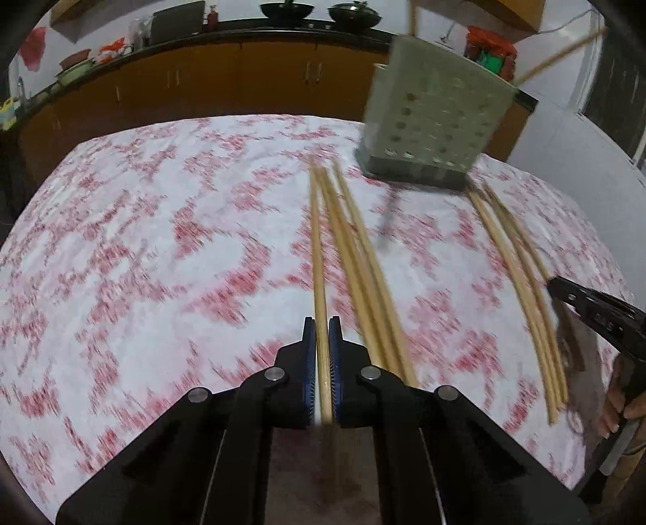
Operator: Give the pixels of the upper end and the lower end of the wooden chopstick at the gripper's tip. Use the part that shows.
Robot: column 312, row 173 and column 328, row 424
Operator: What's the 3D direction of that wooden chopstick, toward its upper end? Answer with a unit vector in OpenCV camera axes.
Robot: (-0.06, -0.74, 0.67)
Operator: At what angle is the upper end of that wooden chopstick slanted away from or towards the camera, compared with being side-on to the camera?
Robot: 45 degrees away
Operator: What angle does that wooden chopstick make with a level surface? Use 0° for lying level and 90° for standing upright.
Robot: 6 degrees
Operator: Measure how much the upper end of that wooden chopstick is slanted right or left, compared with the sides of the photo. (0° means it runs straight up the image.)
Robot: 4 degrees left
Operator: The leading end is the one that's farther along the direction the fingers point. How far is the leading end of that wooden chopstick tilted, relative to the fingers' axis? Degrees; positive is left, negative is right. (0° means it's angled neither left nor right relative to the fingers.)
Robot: 4
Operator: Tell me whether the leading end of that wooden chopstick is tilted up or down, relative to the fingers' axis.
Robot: Up
